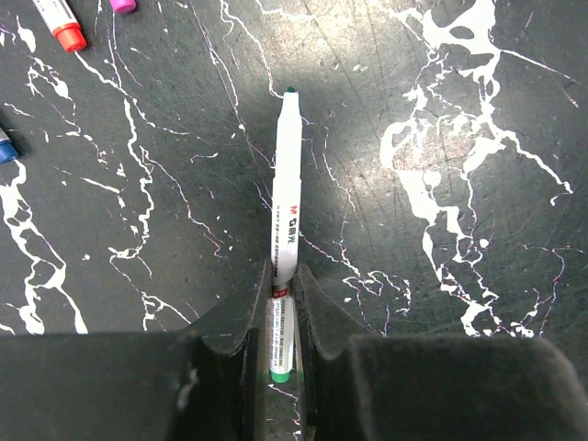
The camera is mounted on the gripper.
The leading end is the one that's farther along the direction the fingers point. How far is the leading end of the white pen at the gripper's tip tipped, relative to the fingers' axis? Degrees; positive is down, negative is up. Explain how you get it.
Ends: upper (x=292, y=87); lower (x=278, y=382)
Axis, lower to upper (right, down, forward): x=0.05, y=-0.91, z=-0.41
Fingers: x=0.00, y=-0.76, z=0.65
Result: -65
